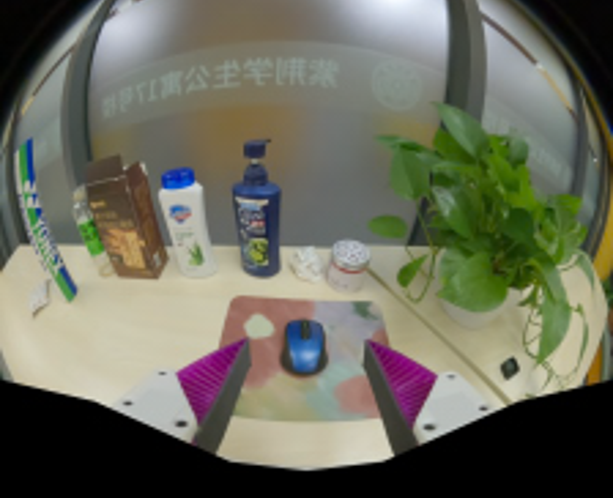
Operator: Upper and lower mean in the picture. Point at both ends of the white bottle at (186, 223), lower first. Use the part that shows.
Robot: (202, 277) and (175, 169)
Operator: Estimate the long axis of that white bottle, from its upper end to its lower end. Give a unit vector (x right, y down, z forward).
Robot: [-0.03, 0.82, 0.58]
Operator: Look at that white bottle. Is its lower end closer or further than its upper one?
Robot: further
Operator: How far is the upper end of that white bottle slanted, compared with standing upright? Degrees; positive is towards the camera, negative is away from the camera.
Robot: -3
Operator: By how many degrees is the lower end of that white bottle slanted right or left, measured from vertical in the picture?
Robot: 14 degrees right
